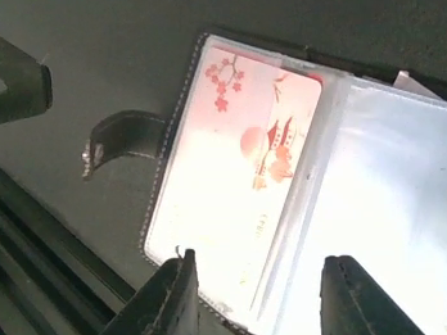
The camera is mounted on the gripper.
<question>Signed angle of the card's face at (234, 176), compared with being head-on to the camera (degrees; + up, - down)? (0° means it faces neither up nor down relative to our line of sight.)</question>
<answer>1</answer>
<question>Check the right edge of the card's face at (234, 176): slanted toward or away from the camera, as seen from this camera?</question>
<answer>toward the camera</answer>
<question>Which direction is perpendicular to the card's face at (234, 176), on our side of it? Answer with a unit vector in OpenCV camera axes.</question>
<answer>x=-0.66, y=-0.03, z=-0.75</answer>
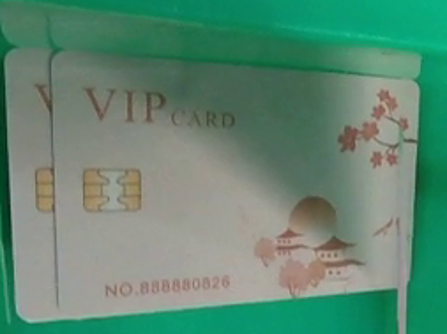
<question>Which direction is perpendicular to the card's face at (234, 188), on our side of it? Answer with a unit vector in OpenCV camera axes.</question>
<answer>x=0.30, y=0.07, z=-0.95</answer>
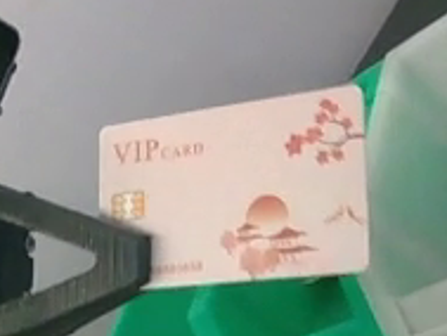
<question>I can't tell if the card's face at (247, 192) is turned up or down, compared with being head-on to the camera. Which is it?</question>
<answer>up</answer>
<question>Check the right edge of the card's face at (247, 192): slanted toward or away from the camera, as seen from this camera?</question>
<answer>toward the camera</answer>
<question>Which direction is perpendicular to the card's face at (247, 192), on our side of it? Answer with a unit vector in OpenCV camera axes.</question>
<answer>x=-0.39, y=-0.23, z=-0.89</answer>
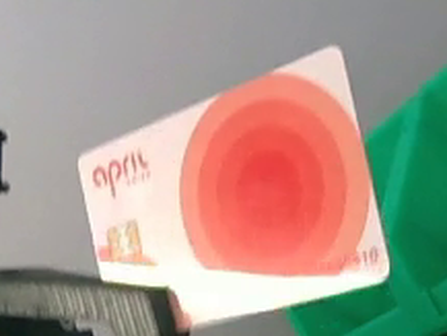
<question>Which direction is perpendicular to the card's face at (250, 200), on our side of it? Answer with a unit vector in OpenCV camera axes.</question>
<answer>x=-0.52, y=-0.08, z=-0.85</answer>
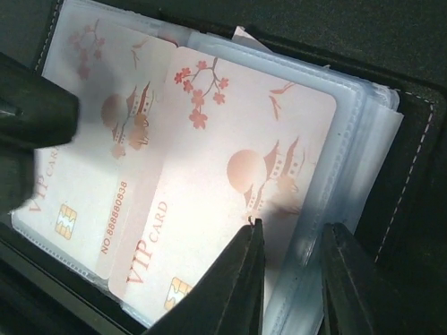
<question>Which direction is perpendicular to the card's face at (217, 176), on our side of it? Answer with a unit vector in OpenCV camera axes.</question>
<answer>x=-0.54, y=0.08, z=-0.84</answer>
